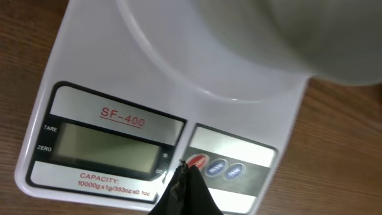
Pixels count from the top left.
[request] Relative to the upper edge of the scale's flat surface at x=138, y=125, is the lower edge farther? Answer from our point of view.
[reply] Yes
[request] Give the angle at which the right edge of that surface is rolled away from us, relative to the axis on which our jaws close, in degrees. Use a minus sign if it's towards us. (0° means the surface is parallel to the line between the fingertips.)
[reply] 17
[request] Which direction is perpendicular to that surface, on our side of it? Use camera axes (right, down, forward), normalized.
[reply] [0.29, 0.19, -0.94]
